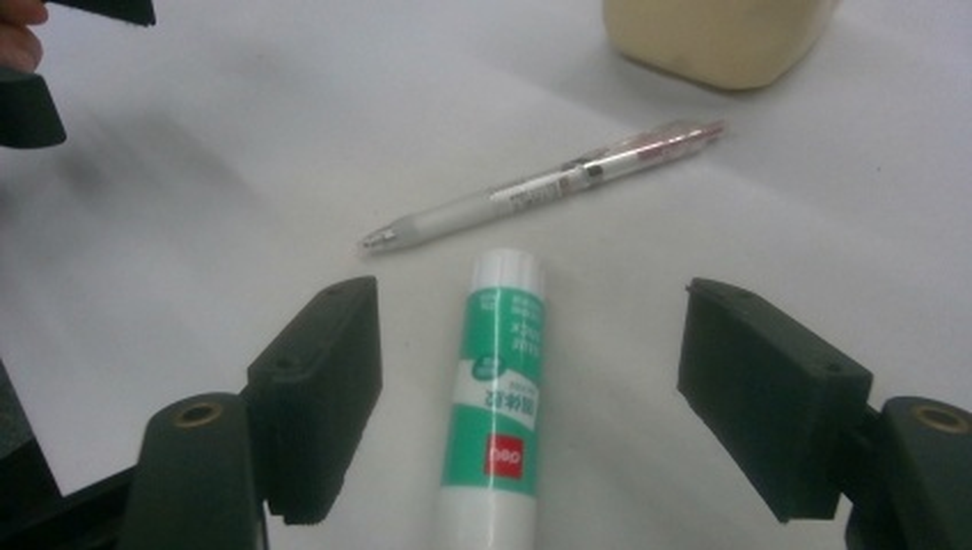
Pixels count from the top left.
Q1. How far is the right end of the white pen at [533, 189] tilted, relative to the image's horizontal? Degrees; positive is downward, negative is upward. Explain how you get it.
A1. Ends: right [723, 124]; left [361, 249]
Result: -19

